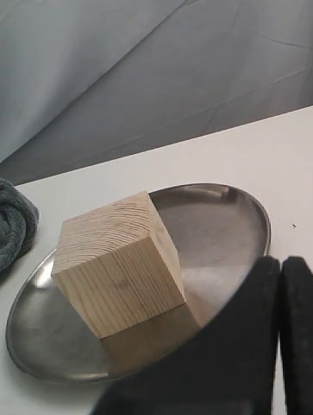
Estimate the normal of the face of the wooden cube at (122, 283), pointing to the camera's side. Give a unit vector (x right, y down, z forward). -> [0.08, 0.48, -0.87]
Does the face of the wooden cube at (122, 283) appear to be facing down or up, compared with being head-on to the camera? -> down
